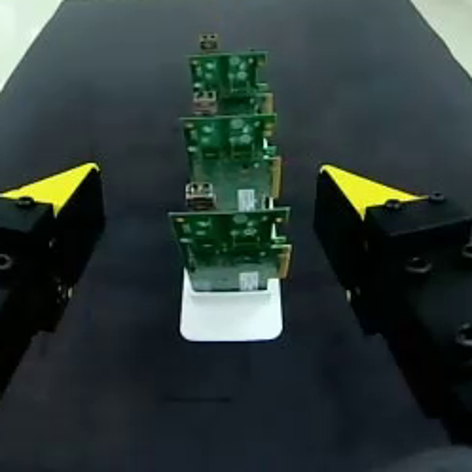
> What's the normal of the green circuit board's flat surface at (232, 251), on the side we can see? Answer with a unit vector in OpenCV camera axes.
x=0.04, y=0.86, z=-0.51
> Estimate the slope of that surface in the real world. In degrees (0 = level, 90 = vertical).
90°
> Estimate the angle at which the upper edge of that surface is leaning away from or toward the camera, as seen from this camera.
61° toward
